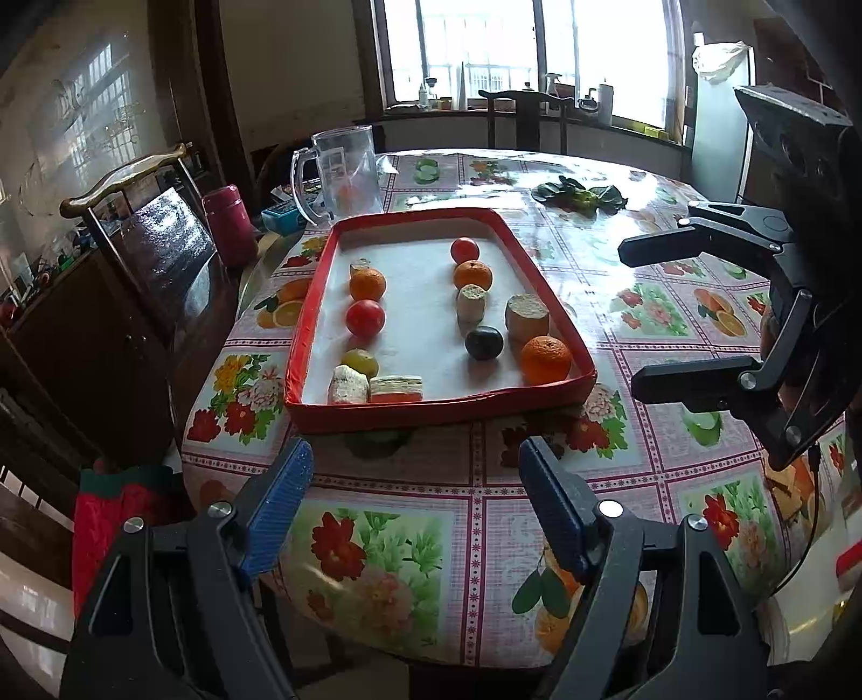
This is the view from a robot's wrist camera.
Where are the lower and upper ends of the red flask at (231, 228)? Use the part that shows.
(244, 269) and (220, 187)

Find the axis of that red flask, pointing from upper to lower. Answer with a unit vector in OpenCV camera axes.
[0.07, 0.79, 0.61]

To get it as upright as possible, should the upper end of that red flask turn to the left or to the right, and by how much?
turn it 3° left

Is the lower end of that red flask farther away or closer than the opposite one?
farther away

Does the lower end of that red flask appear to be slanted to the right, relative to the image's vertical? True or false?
true

